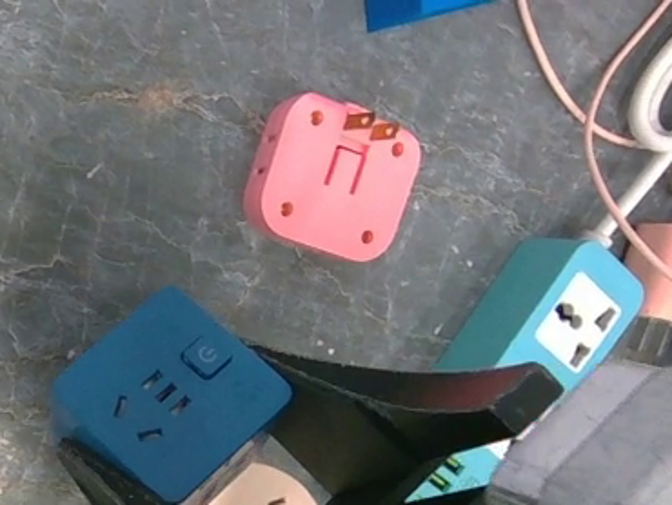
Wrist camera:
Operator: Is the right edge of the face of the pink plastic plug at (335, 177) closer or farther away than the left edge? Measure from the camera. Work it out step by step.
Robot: Normal (right, down, forward): (0.56, 0.06, -0.82)
Result: Farther away.
